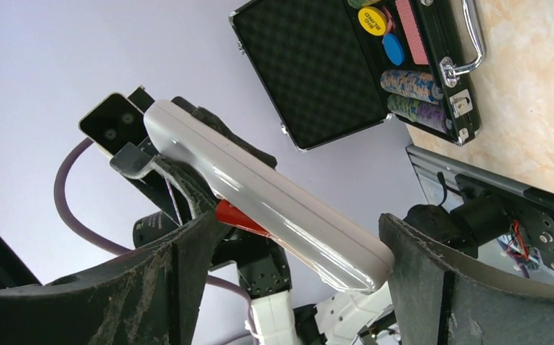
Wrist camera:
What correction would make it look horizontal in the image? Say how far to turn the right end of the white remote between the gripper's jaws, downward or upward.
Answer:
Turn it up by 37 deg
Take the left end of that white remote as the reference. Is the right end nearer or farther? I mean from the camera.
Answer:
Nearer
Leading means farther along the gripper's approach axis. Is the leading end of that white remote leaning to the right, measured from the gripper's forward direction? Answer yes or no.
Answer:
No
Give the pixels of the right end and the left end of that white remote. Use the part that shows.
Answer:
[383, 284] and [148, 109]
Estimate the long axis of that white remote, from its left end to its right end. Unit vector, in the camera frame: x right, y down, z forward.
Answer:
(0.76, 0.53, -0.38)
